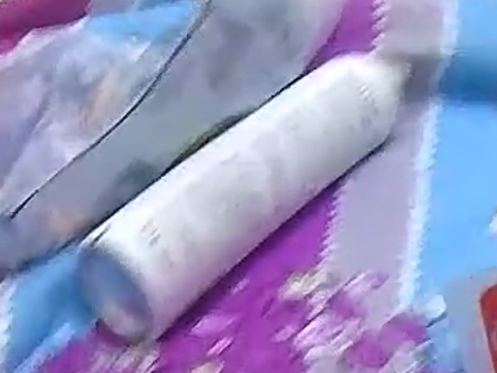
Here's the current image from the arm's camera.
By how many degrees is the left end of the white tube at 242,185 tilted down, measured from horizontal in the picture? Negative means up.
38
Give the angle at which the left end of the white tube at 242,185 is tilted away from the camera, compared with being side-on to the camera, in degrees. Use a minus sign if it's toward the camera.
-37
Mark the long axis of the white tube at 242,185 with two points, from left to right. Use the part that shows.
90,315 and 406,67
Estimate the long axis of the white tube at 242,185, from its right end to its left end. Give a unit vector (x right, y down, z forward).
(-0.66, 0.47, -0.58)
